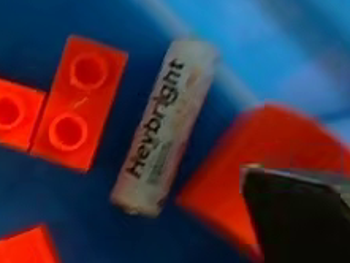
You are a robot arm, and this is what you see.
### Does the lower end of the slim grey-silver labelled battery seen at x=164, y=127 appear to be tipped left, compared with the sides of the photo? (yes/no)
yes

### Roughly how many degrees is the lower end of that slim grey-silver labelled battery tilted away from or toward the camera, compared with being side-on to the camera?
9° toward

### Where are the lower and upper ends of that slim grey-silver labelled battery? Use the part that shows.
x=131, y=214 and x=198, y=38

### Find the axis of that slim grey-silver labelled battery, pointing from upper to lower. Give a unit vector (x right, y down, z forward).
(-0.34, 0.93, -0.16)

